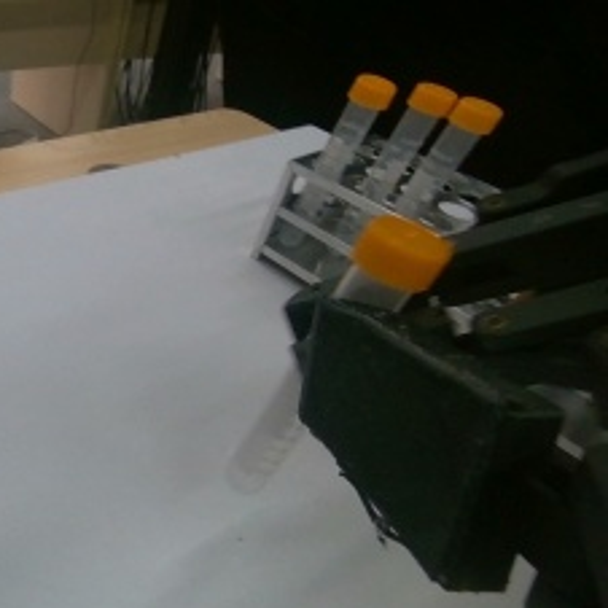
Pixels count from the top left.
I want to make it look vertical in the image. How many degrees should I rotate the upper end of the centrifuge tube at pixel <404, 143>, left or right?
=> Turn it 32° left
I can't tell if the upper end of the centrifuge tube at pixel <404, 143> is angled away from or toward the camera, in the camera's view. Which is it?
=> Toward
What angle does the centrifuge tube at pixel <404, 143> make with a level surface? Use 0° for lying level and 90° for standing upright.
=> 87°
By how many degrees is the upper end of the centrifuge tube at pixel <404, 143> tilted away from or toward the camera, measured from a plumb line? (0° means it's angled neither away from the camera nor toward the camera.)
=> 0°
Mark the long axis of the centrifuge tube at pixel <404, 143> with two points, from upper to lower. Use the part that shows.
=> <440, 86> and <371, 196>
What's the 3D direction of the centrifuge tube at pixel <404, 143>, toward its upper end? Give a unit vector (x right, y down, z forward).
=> [0.42, -0.74, -0.52]
